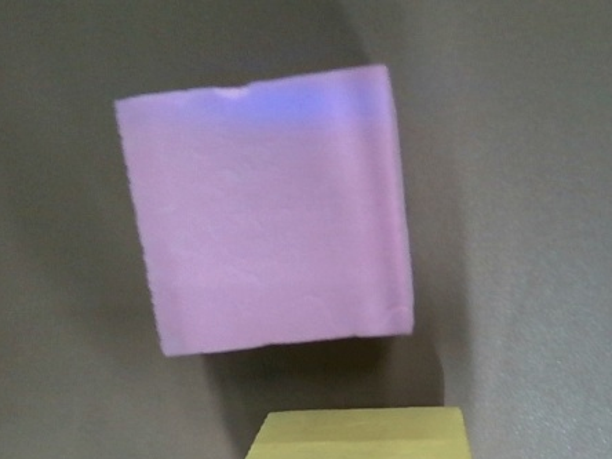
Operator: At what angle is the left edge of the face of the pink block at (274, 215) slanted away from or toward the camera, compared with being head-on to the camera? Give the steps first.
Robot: Normal (right, down, forward): [-0.17, 0.01, -0.99]
Result: Away from the camera by 13 deg
